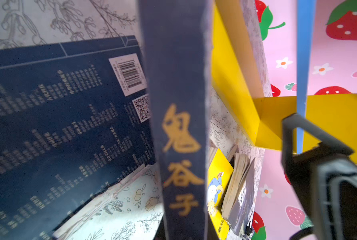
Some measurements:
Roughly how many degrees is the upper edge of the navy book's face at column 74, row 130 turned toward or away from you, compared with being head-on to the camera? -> toward by 5°
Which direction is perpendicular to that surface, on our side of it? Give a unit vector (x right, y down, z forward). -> x=0.70, y=0.03, z=-0.72
